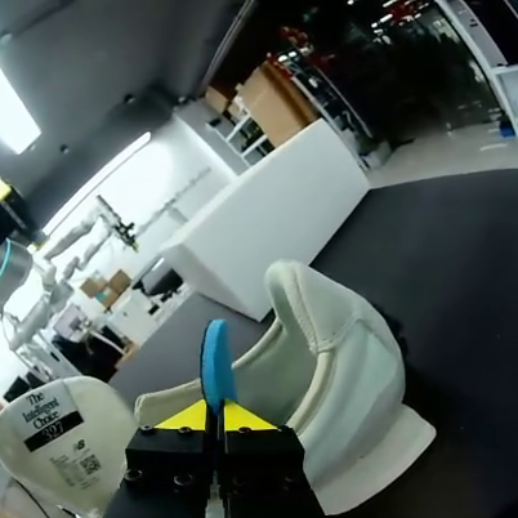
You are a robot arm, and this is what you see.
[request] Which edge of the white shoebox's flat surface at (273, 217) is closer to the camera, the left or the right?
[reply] The left edge
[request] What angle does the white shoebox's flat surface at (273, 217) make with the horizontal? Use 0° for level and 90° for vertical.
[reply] 87 degrees
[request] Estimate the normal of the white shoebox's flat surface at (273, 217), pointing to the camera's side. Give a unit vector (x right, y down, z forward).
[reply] x=0.46, y=0.02, z=-0.89
